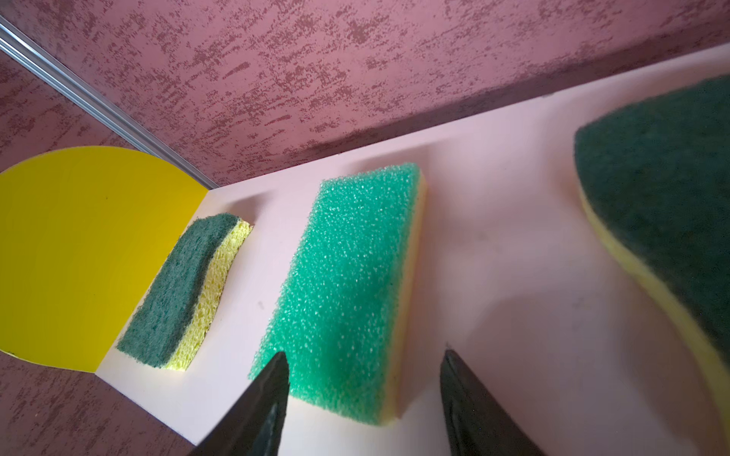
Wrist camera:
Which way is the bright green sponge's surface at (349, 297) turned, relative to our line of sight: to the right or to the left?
Left
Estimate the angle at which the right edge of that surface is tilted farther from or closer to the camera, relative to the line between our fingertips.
Closer by 29 degrees
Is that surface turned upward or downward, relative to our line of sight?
Up
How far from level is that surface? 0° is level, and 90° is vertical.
1 degree
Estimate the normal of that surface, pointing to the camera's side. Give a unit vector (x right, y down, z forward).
(-0.46, -0.52, -0.72)
